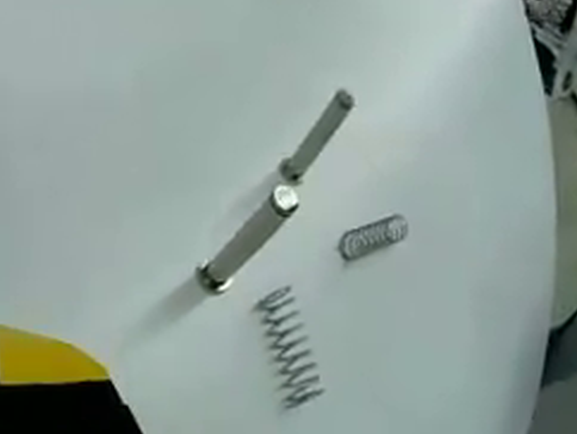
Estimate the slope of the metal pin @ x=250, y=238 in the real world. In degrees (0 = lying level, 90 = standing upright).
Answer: 89°.
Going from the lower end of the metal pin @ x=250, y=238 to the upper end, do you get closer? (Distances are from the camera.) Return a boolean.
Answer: True
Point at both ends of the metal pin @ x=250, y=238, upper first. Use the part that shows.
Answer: x=293, y=188 and x=204, y=286
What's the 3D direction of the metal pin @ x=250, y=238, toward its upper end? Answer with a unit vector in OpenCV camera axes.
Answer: x=0.53, y=-0.56, z=-0.63
